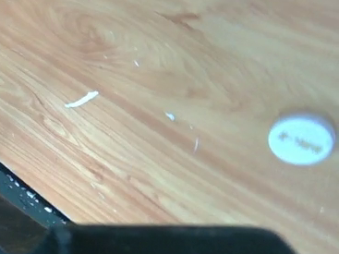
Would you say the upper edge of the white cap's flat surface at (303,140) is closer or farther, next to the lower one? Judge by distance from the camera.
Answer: closer
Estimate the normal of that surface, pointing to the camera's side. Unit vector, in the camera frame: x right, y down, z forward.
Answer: x=-0.30, y=0.25, z=-0.92
